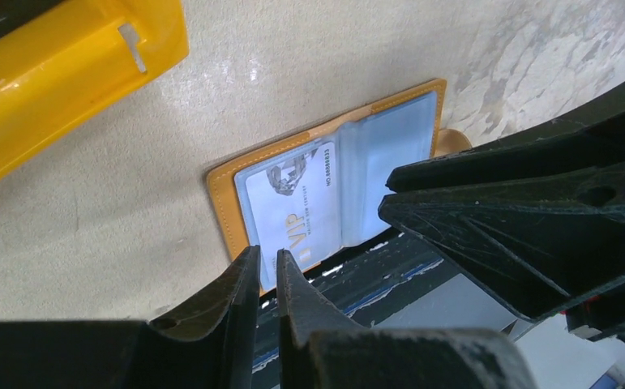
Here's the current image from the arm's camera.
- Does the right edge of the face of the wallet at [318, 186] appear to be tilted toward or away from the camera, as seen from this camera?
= Away
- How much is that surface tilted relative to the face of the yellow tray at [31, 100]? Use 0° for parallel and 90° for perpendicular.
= 42 deg
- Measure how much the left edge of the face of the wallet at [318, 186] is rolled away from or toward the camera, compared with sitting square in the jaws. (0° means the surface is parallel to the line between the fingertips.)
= 28 deg toward
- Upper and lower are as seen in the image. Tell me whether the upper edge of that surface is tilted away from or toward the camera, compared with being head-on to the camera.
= Toward
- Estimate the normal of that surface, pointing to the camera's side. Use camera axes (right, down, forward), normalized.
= x=0.53, y=0.49, z=-0.69
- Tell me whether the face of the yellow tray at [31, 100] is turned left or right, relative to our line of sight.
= Right
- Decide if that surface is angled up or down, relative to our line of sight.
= Down
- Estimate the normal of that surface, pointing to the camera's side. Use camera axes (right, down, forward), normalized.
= x=0.65, y=0.76, z=-0.03
